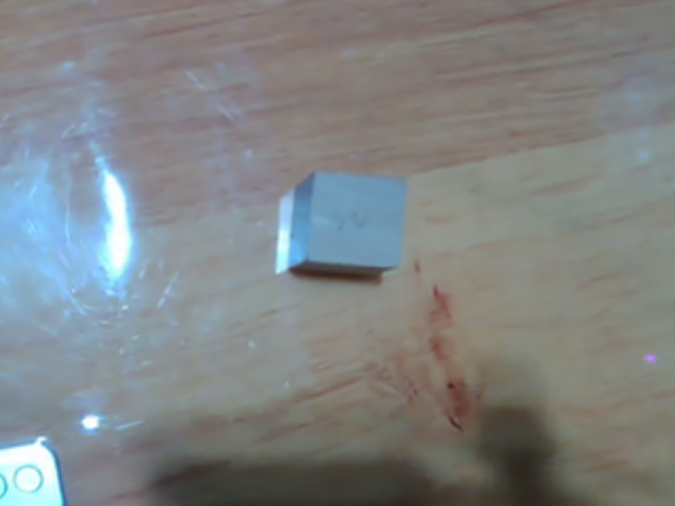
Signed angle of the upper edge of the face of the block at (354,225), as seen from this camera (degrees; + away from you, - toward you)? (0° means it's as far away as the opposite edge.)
6
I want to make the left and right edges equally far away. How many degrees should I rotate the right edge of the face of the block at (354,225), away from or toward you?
turn it toward me by 14°
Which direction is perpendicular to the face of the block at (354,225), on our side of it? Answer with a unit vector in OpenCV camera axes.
[0.22, -0.08, -0.97]
